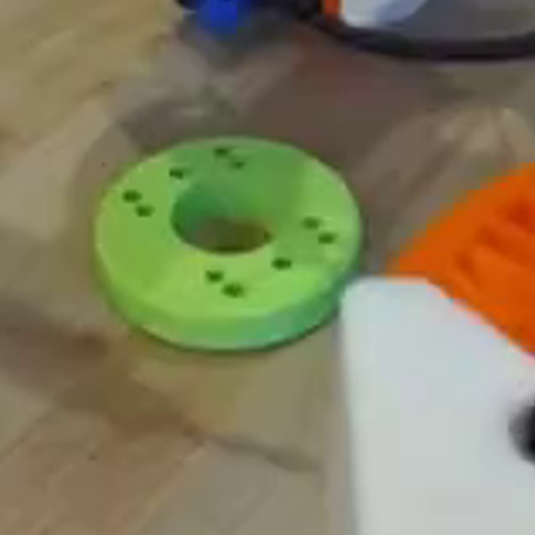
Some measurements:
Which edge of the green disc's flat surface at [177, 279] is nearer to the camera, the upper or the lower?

lower

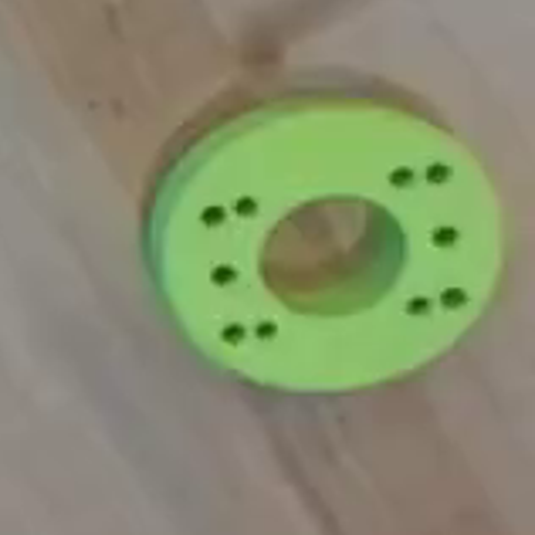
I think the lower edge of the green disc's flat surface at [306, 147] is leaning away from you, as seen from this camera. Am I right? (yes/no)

yes

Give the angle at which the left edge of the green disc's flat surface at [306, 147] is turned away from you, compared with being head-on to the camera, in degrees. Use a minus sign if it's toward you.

-21

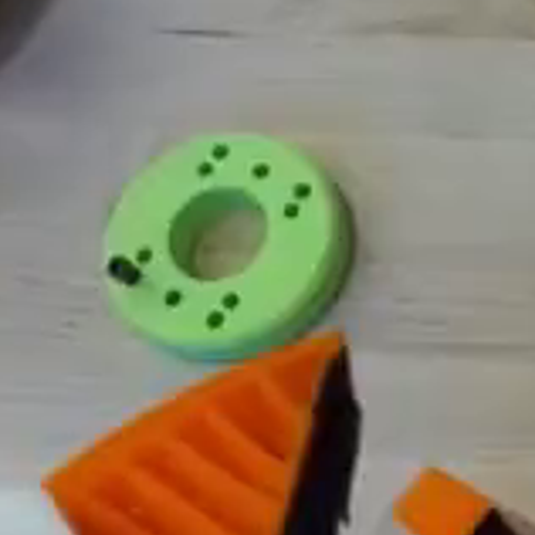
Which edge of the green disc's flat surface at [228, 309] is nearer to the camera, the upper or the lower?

lower

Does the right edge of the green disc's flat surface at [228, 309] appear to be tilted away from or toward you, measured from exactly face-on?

toward

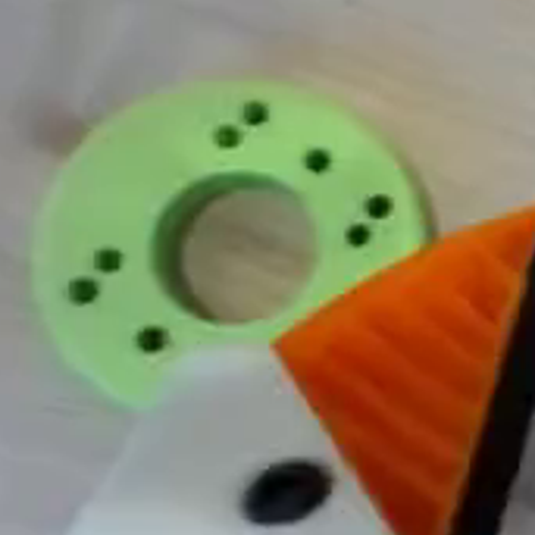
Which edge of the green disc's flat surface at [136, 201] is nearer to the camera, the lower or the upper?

lower

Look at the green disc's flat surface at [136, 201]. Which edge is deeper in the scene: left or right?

left

